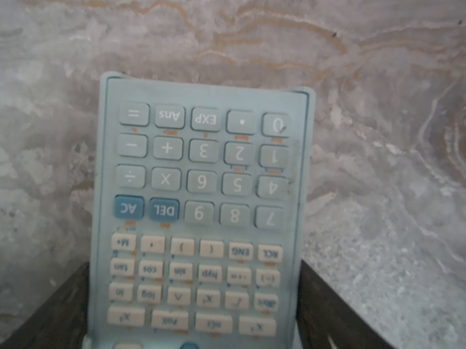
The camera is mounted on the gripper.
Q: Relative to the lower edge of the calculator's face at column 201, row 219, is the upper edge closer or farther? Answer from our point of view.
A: Closer
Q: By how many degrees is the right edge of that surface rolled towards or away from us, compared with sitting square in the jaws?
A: 0 deg
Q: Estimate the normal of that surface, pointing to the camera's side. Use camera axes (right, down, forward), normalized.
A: (0.20, 0.13, -0.97)
